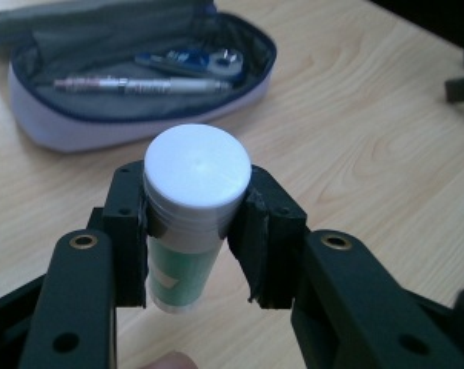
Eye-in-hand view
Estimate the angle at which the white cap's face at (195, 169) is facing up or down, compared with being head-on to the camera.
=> Up by 40 degrees.
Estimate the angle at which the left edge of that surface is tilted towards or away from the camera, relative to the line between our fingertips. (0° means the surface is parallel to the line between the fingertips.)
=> Towards by 2 degrees.
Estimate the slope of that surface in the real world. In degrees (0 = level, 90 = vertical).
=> 5 degrees.
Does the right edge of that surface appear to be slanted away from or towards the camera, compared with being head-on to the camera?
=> Away.
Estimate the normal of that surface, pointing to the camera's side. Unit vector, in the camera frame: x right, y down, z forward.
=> [0.21, -0.61, -0.77]
